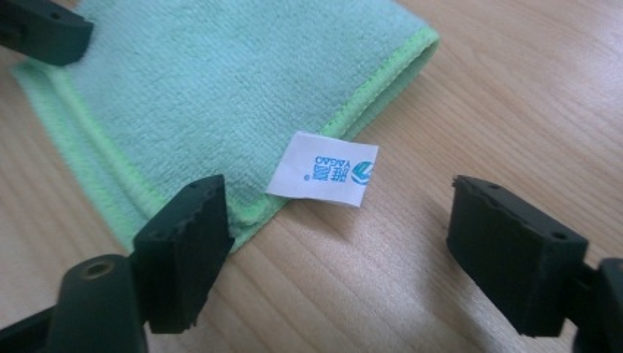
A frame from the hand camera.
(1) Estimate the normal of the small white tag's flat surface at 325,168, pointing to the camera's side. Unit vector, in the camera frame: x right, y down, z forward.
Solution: (-0.09, -0.19, -0.98)
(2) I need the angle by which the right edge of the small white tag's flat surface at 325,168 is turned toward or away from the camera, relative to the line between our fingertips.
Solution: 6° toward
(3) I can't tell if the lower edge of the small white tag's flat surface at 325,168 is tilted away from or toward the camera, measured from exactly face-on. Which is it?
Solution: toward
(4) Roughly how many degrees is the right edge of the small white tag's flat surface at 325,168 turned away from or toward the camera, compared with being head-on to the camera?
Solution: 3° toward
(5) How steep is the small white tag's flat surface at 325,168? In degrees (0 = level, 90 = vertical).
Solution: 15°
